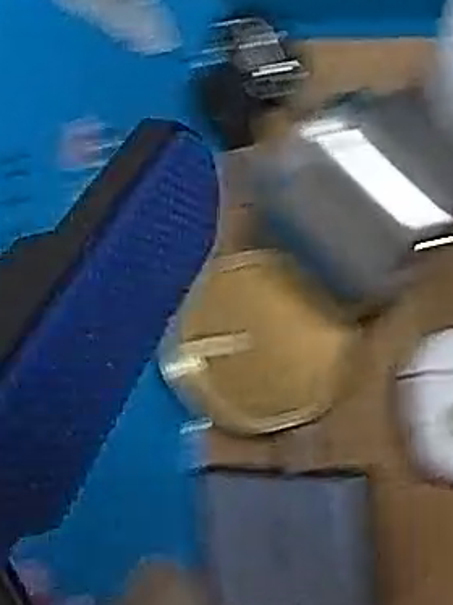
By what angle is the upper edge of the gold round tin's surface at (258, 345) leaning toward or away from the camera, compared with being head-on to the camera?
3 degrees toward the camera
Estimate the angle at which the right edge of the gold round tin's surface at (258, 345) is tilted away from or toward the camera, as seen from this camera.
16 degrees toward the camera
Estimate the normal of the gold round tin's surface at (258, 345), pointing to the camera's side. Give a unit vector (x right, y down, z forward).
(-0.31, 0.00, -0.95)
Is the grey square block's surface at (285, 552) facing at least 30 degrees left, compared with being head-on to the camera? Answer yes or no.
no
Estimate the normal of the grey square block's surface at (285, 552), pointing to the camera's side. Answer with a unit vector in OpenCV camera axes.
(-0.34, -0.05, -0.94)
